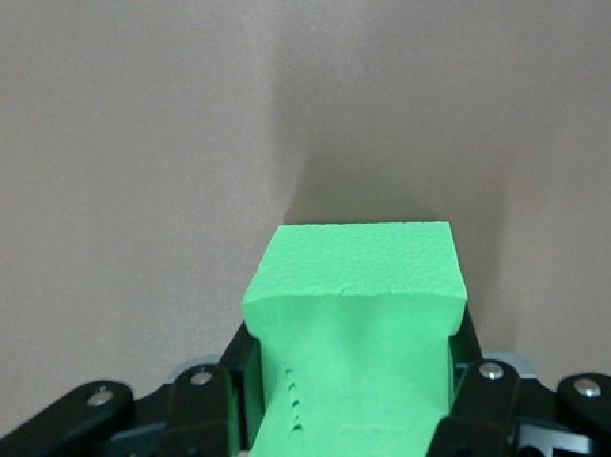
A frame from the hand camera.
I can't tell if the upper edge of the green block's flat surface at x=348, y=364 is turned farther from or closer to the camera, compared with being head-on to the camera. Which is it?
closer to the camera

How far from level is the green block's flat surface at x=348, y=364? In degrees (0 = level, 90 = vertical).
3°

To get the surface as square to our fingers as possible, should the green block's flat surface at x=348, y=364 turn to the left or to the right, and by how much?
turn it 1° to the right

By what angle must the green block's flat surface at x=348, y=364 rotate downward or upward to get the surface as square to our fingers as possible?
turn it 2° downward

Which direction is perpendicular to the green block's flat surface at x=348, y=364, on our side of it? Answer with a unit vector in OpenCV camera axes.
(-0.16, 0.25, -0.95)

